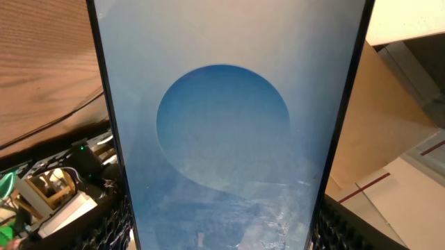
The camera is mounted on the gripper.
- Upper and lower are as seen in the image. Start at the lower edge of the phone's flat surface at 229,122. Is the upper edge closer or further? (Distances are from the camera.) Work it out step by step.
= Normal (right, down, forward): (-0.02, 0.35, -0.94)
Result: Closer
